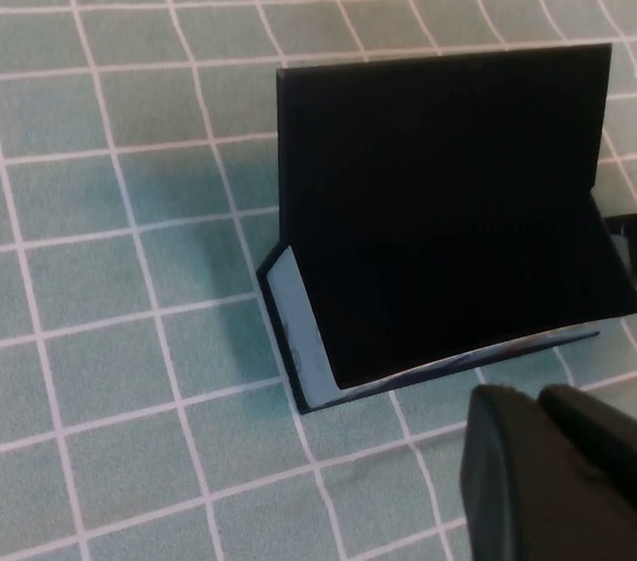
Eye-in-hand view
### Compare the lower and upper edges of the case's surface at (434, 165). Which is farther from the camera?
the lower edge

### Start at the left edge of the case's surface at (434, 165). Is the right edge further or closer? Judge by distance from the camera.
further

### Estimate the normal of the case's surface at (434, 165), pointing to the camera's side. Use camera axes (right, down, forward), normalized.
x=0.43, y=0.42, z=-0.80

